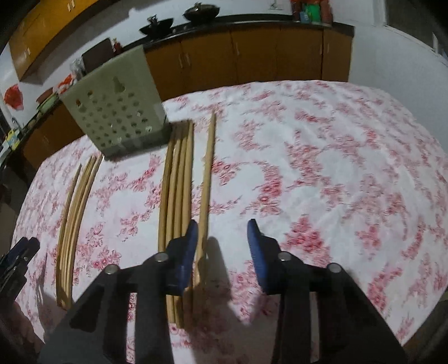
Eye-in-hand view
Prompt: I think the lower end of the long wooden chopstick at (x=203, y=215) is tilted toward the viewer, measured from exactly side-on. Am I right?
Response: Yes

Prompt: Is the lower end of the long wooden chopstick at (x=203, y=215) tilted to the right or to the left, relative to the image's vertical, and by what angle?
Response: To the left by 5°

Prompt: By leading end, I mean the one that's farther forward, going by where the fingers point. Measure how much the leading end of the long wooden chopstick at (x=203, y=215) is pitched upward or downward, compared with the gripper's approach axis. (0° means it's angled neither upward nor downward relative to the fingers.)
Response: Upward by 39°

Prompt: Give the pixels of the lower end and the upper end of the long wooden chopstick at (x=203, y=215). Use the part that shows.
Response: (x=197, y=319) and (x=214, y=110)

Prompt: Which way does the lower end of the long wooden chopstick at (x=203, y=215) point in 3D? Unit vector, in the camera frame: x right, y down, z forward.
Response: [-0.02, 0.81, -0.59]

